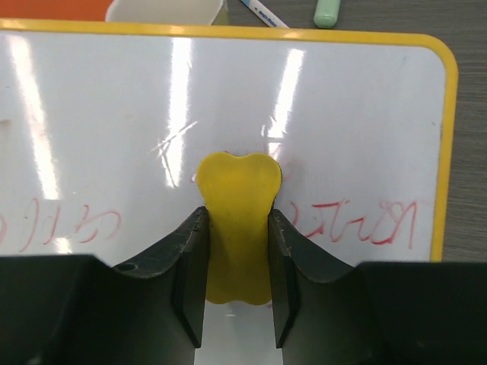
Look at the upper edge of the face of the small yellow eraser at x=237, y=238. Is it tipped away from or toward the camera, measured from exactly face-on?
toward
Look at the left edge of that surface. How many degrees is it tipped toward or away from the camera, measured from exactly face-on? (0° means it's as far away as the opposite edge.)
5 deg away
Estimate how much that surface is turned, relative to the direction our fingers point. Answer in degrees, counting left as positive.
5
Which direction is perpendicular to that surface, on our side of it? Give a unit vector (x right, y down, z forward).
[-0.07, 0.19, -0.98]
